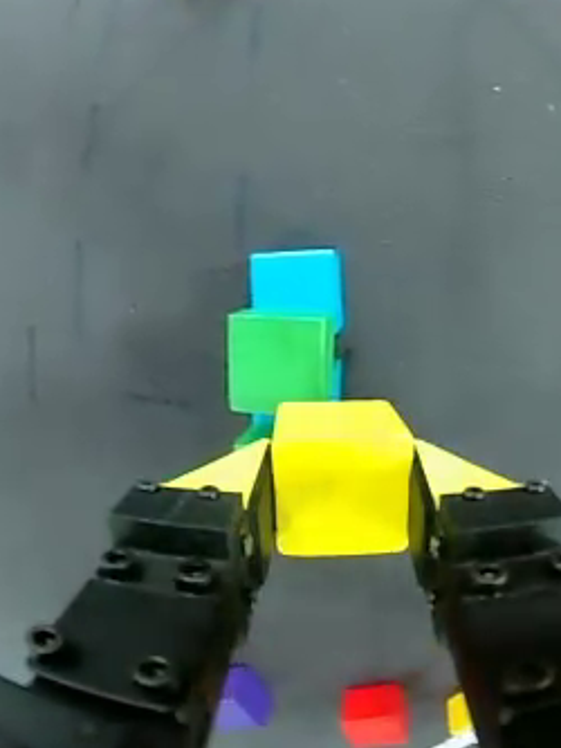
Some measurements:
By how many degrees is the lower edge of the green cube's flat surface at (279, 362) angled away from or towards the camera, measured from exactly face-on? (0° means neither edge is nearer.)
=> 10 deg away from the camera.
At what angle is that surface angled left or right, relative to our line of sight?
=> 11 deg left.
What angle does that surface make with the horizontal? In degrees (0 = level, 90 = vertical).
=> 1 deg.
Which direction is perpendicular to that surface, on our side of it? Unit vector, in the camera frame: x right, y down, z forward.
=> (-0.18, 0.19, -0.97)
